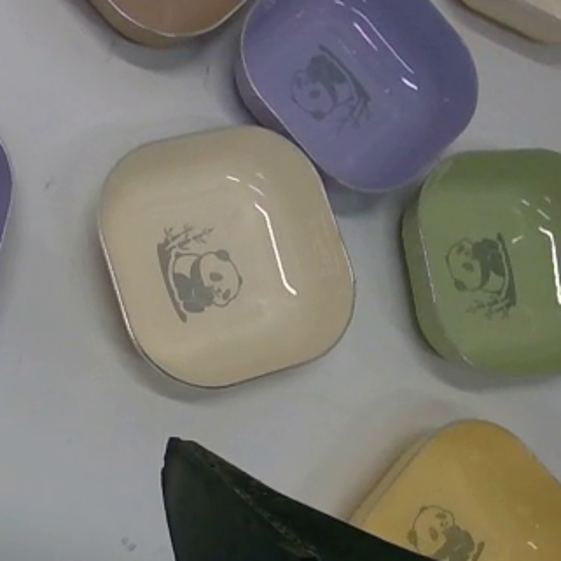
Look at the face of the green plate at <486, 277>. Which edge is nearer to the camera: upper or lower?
Lower.
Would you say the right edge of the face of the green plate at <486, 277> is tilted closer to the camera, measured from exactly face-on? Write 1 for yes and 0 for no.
0
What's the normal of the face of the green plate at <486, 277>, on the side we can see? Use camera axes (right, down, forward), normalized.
x=0.52, y=-0.25, z=-0.82
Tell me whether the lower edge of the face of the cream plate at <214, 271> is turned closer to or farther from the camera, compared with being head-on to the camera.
Closer.
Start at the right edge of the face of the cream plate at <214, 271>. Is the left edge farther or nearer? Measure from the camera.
Nearer.
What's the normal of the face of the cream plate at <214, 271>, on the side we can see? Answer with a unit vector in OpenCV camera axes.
x=0.52, y=-0.25, z=-0.82
